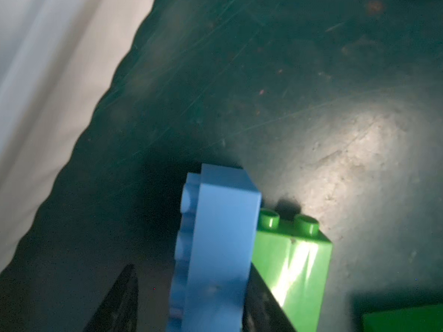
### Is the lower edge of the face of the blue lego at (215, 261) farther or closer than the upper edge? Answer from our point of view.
farther

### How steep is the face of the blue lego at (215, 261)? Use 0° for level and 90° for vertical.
3 degrees

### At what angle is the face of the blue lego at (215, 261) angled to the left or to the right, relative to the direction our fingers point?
1 degree to the left

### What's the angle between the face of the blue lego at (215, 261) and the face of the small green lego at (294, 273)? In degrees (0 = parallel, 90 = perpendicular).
2 degrees

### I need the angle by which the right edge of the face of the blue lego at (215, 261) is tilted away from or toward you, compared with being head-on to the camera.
6 degrees away from me

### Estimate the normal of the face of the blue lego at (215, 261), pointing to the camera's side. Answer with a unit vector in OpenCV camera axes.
(0.13, 0.19, -0.97)

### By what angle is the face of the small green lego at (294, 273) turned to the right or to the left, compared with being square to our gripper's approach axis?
2 degrees to the left

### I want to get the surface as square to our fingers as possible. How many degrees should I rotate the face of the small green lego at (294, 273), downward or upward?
turn it 22 degrees downward

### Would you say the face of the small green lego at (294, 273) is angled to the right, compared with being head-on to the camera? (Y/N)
Y

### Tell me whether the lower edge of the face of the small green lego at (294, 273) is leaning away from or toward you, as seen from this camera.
away from me

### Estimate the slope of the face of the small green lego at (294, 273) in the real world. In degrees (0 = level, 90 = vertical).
1 degree

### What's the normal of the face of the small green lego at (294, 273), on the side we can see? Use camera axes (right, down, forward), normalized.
(0.11, 0.22, -0.97)

